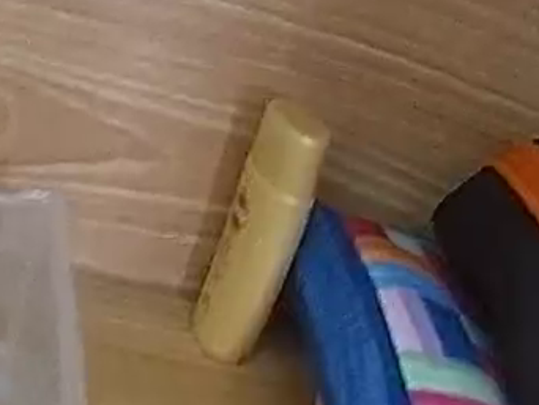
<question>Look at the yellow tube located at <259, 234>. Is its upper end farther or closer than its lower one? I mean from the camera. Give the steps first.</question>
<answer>Ends: upper <300, 106>; lower <213, 360>
Axis, lower to upper (right, down, forward): x=0.32, y=-0.87, z=-0.37
Result: Closer.</answer>
